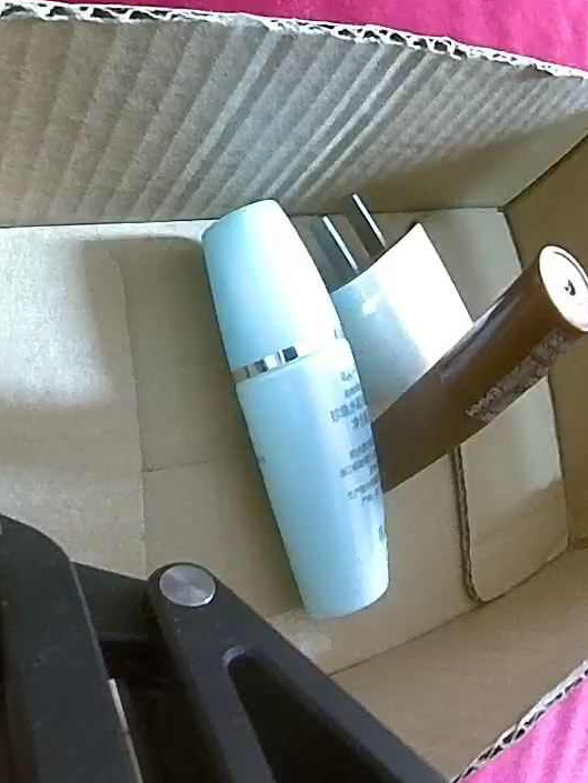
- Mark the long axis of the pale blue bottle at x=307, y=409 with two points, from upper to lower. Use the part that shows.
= x=234, y=210 and x=355, y=613
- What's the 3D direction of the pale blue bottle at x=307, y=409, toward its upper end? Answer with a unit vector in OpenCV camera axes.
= x=-0.35, y=-0.94, z=-0.03
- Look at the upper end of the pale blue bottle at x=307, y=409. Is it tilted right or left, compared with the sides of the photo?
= Left
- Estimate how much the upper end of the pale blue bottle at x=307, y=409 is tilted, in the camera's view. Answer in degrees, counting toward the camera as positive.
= 4
